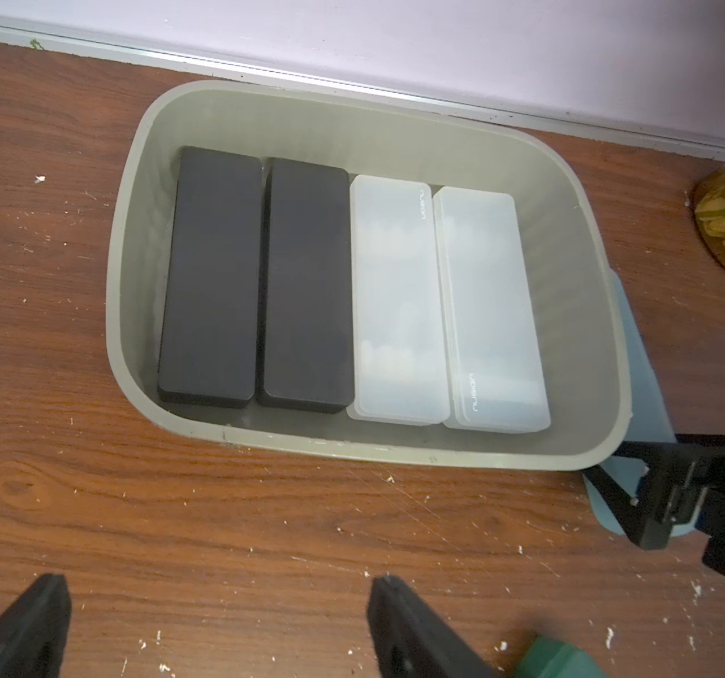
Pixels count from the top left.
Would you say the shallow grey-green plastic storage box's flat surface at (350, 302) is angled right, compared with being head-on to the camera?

yes

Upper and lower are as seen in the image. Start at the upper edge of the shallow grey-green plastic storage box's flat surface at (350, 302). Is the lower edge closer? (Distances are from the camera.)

yes

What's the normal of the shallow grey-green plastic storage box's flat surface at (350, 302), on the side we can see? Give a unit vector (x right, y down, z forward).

[0.42, -0.31, -0.85]

